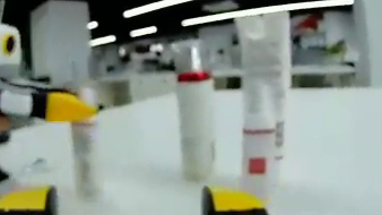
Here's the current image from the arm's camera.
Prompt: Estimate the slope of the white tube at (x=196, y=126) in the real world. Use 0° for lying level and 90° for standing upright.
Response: 89°

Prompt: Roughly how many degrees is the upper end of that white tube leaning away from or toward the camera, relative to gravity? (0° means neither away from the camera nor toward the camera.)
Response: away by 1°

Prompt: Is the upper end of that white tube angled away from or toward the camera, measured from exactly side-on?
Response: toward

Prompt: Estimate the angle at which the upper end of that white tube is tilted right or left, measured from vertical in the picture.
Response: left by 2°

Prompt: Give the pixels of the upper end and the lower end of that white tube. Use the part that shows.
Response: (x=193, y=71) and (x=197, y=180)

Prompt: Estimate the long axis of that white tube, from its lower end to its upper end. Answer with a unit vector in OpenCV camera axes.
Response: x=-0.06, y=-0.99, z=-0.16

